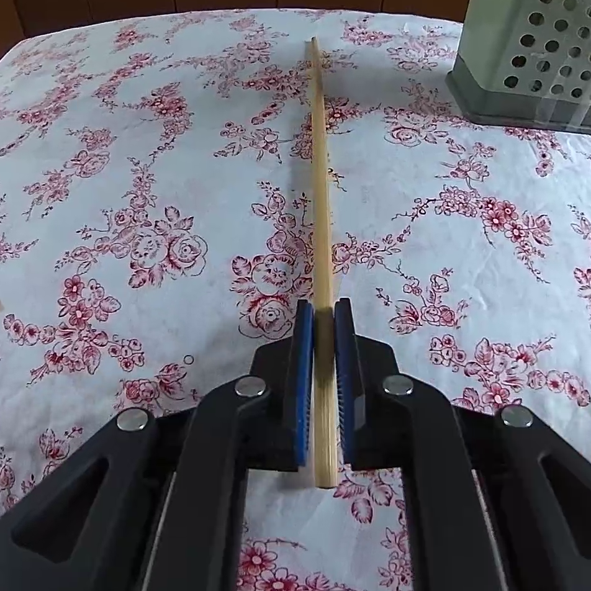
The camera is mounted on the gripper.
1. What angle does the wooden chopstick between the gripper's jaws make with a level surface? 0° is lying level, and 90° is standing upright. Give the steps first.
Ends: lower x=328, y=487; upper x=316, y=38
Axis, upper to lower (right, down, forward): [-0.01, 0.90, -0.44]
Up: [-0.01, -0.44, -0.90]
Result: 0 degrees
